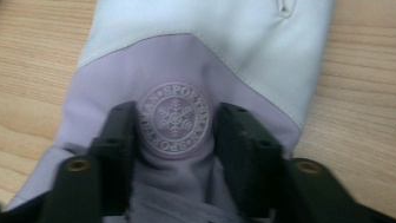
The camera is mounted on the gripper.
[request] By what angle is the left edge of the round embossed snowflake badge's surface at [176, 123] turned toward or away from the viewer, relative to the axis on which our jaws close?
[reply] away by 3°
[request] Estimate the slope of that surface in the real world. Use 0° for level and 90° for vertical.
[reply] 27°
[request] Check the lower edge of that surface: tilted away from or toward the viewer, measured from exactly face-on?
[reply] away
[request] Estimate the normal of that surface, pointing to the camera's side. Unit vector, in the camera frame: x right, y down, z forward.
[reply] (0.14, 0.09, -0.99)
